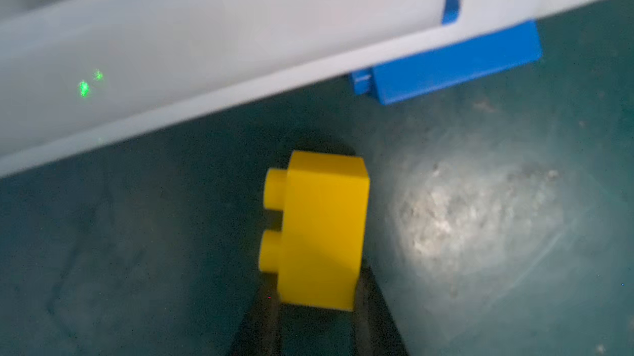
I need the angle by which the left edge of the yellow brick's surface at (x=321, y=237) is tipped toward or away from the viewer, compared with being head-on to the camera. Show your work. Normal (right, down, forward): [0.00, 0.30, -0.95]
Result: 0°
